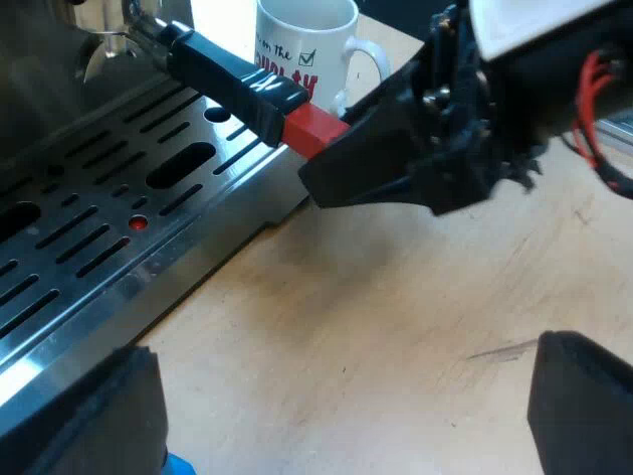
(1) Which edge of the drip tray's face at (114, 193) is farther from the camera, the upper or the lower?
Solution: Upper.
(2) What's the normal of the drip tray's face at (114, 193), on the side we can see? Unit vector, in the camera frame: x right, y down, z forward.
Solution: [0.13, -0.67, -0.73]
